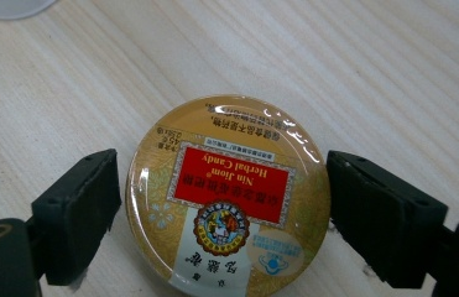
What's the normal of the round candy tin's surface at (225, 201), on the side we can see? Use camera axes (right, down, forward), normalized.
(0.12, -0.15, -0.98)

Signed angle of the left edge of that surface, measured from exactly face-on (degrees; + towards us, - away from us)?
6

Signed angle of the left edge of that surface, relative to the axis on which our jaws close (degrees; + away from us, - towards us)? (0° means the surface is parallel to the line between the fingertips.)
0

